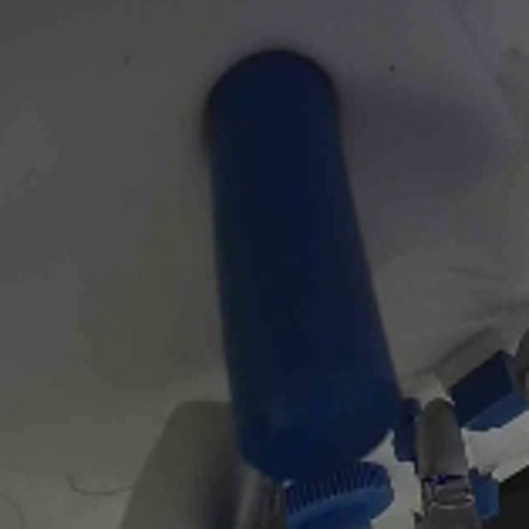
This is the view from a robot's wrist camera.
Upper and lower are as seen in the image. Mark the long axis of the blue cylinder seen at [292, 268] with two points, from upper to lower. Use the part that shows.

[266, 52] and [333, 470]

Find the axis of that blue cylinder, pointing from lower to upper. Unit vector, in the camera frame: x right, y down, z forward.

[-0.15, -0.78, 0.61]

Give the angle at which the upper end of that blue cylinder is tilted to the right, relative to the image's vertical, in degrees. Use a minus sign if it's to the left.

-9

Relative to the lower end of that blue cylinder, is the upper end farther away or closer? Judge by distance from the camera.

Farther away.

